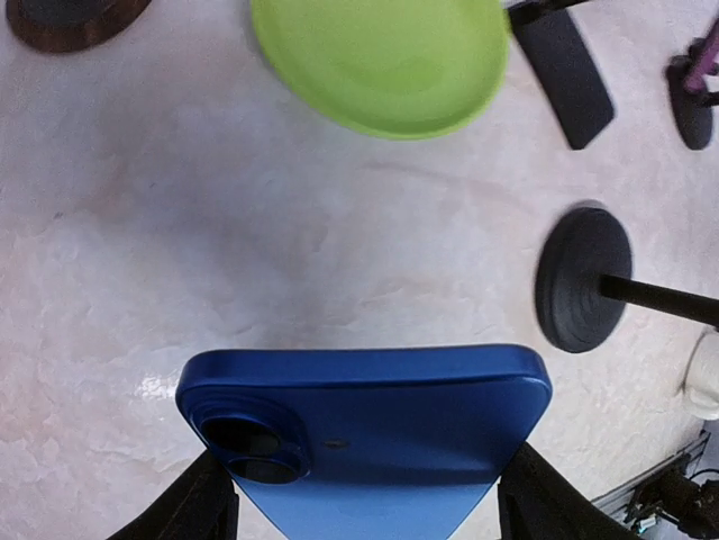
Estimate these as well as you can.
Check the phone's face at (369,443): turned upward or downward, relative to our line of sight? Down.
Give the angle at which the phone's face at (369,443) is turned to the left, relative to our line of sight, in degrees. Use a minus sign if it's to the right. -5
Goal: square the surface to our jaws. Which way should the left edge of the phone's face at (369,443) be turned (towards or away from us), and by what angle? Turn it 1° away from us.
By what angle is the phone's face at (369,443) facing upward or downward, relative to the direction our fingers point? 9° down.
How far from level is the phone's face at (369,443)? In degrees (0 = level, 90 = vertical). 31°.
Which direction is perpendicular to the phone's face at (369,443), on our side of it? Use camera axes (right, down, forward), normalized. (0.03, 0.57, -0.82)
